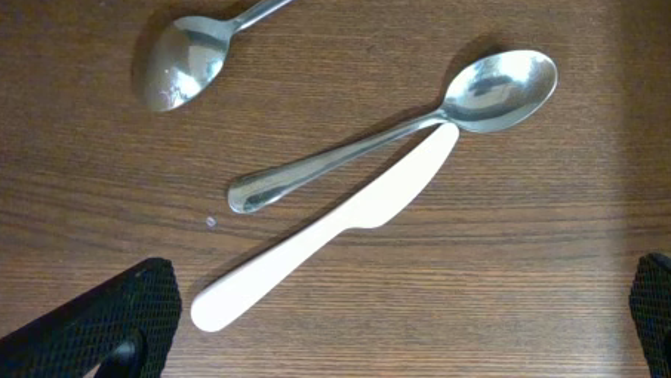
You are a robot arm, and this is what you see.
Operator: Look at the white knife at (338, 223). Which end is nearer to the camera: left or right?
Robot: Right.
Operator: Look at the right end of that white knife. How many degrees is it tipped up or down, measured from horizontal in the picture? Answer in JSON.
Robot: {"direction": "up", "degrees": 34}
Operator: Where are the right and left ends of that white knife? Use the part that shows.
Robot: (464, 139) and (193, 321)
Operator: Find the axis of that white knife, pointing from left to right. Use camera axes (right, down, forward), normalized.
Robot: x=0.83, y=-0.55, z=-0.11
